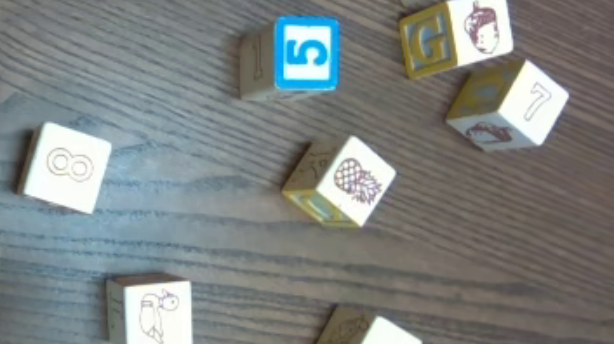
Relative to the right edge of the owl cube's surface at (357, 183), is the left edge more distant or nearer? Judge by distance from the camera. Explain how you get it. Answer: Normal (right, down, forward): (0.55, -0.04, -0.83)
Result: Nearer.
